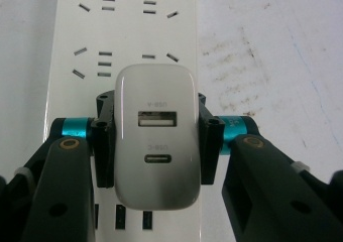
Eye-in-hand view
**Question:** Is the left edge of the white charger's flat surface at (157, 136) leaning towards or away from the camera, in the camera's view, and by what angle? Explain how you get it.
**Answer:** Normal (right, down, forward): [0.20, -0.15, -0.97]
Result: towards the camera by 8°

